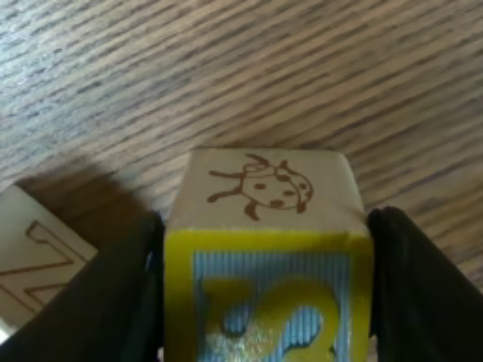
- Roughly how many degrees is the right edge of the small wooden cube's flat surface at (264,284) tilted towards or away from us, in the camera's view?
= Towards by 1 deg
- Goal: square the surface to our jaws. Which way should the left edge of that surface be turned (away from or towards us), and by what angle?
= 0 deg
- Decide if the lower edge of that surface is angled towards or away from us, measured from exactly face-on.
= Away
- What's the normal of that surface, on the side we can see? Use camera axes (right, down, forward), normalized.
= (-0.06, 0.33, -0.94)
